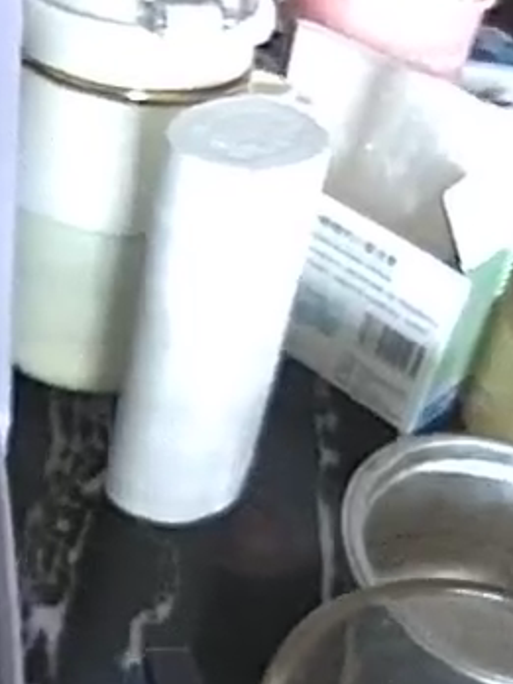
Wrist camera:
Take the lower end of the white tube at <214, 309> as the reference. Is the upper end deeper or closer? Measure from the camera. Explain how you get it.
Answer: Ends: upper <254, 92>; lower <169, 525>
Axis, lower to upper (right, down, forward): [0.19, -0.81, -0.56]
Result: Closer.
